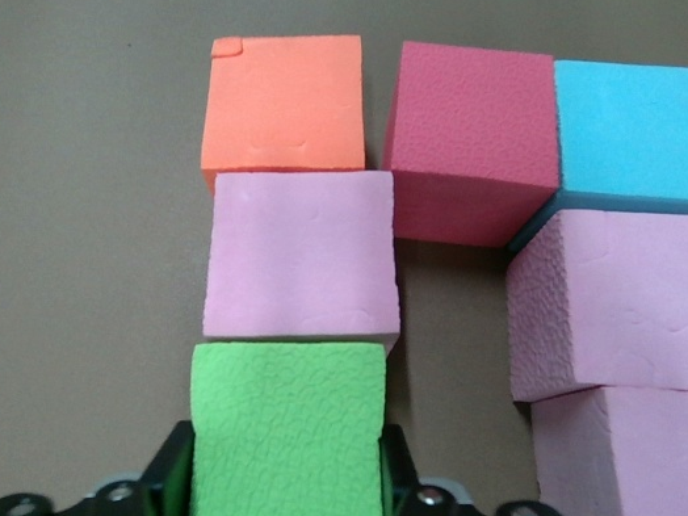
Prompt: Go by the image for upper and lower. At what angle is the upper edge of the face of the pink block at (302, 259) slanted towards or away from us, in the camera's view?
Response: 21° away from us

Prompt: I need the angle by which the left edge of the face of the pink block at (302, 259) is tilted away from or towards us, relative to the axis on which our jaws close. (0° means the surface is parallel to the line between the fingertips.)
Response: 1° towards us

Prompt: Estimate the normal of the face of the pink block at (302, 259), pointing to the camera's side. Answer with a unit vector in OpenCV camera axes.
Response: (0.05, -0.36, -0.93)

